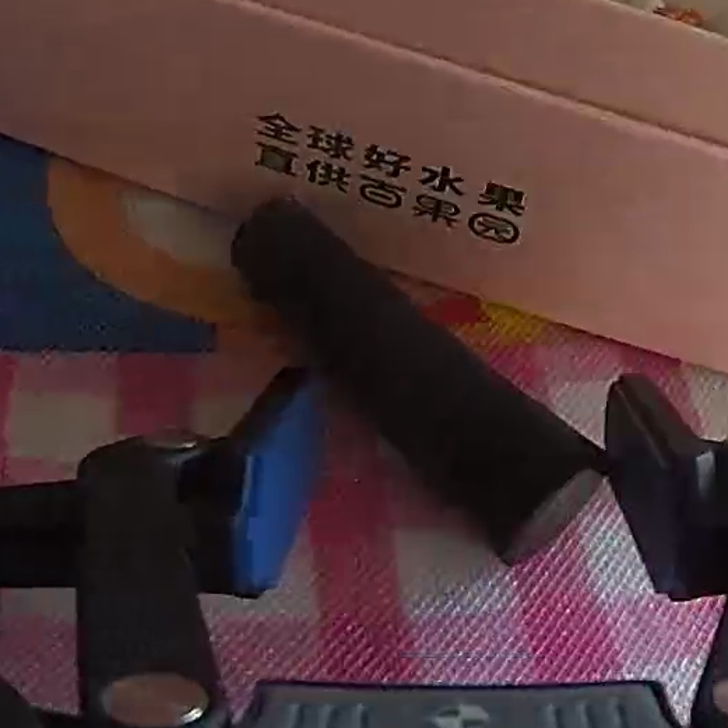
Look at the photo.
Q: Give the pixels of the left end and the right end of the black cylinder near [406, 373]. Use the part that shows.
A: [250, 215] and [566, 525]
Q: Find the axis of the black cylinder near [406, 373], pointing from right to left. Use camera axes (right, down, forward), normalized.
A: [-0.59, -0.61, 0.53]
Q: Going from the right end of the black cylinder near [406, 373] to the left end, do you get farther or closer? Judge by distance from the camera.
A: Farther
